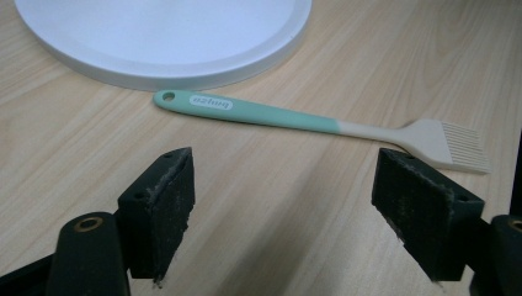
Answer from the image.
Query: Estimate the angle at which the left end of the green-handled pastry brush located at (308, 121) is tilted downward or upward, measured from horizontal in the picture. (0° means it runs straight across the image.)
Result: Upward by 9°.
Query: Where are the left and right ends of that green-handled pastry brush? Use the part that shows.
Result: (153, 97) and (494, 152)
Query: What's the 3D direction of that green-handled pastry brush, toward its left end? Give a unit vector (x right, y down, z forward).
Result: x=-0.99, y=-0.15, z=-0.07
